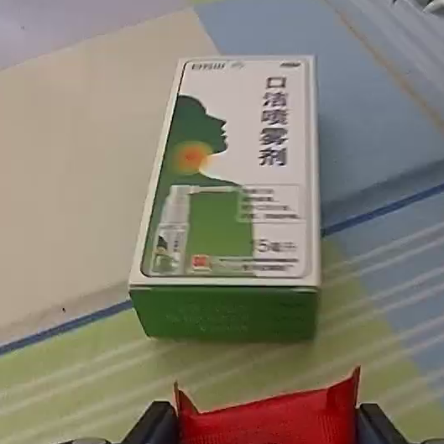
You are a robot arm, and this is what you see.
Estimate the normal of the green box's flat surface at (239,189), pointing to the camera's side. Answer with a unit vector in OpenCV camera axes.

[-0.09, -0.65, -0.76]

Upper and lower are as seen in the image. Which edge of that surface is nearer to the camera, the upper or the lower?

Lower.

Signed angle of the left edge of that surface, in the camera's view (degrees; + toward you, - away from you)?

-6

